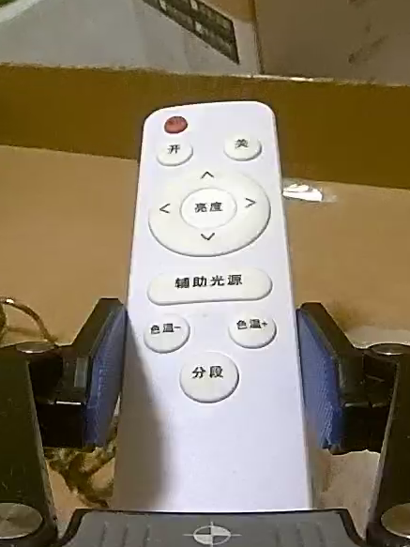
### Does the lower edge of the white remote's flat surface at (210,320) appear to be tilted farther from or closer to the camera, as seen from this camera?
closer to the camera

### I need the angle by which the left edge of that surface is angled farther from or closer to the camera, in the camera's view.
6 degrees farther from the camera

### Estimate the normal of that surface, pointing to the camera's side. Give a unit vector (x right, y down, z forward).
x=-0.09, y=-0.62, z=-0.78

